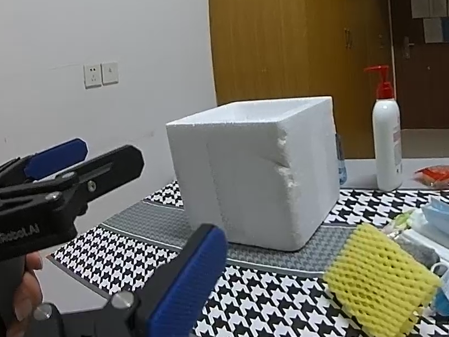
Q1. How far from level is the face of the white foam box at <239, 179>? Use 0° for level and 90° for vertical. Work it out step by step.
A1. Normal (right, down, forward): (-0.57, 0.34, -0.75)
Up: (-0.19, -0.94, -0.29)
Result: 89°

